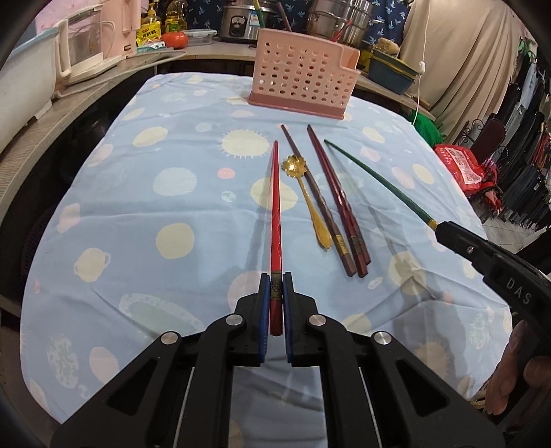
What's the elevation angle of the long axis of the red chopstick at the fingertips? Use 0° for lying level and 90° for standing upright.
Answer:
14 degrees.
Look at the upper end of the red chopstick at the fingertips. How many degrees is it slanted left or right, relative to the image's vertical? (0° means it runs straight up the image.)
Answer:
0 degrees.
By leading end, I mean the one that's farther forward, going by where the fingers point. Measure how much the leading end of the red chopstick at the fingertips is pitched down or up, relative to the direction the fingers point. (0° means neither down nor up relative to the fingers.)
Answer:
25 degrees up.
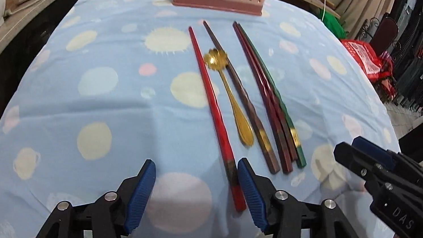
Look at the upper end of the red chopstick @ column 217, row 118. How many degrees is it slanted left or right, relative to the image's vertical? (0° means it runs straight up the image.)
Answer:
16 degrees left.
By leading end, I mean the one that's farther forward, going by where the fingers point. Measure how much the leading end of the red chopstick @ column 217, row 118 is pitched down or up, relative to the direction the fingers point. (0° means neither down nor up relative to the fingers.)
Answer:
42 degrees up.
